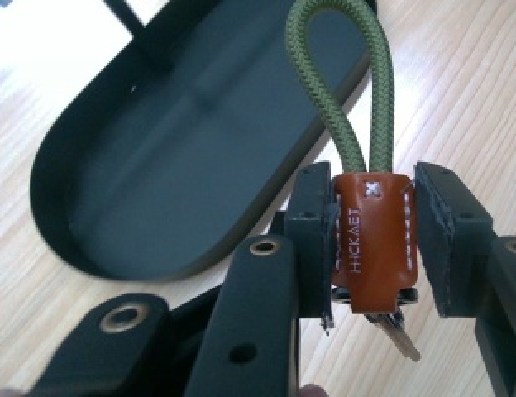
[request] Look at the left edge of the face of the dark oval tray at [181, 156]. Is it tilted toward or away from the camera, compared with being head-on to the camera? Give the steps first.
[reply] Normal (right, down, forward): x=-0.27, y=-0.29, z=-0.92
Result: away
